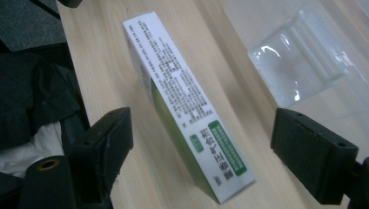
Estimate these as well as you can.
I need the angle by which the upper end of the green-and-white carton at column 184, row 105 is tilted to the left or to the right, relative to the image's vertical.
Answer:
To the left by 29 deg.
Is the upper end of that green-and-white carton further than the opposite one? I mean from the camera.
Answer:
Yes.
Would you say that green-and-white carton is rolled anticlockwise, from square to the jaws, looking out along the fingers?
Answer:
Yes.
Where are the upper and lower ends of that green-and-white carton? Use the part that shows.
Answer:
column 134, row 15 and column 234, row 195
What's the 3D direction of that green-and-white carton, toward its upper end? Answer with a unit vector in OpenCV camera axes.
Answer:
(-0.47, -0.85, 0.23)
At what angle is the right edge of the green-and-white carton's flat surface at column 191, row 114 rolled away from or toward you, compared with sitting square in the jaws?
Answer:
Away from me by 4 deg.
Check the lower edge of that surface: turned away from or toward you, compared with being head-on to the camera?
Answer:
Toward me.
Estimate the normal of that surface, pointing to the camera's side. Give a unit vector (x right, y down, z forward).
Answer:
(0.08, -0.30, -0.95)
